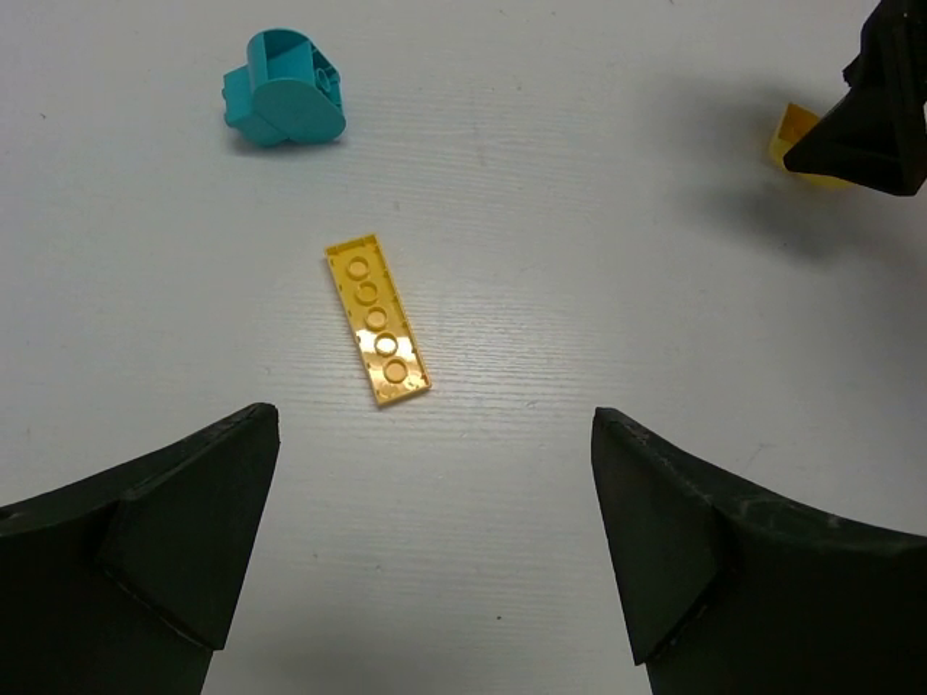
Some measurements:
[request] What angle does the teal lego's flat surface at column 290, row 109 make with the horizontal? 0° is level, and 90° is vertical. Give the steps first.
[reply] Normal (right, down, forward): (0.18, 0.96, -0.22)
Up: (0.13, -0.22, -0.97)
Result: 89 degrees
